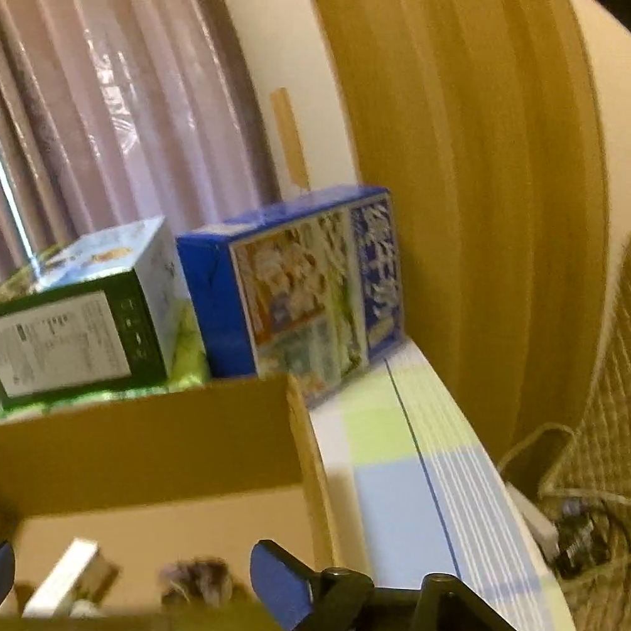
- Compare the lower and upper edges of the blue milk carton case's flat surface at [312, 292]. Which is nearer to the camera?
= the upper edge
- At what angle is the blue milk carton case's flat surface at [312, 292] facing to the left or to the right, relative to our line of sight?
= to the right by 47°
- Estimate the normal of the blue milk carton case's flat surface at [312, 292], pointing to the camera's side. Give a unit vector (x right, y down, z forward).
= [0.72, 0.17, -0.67]
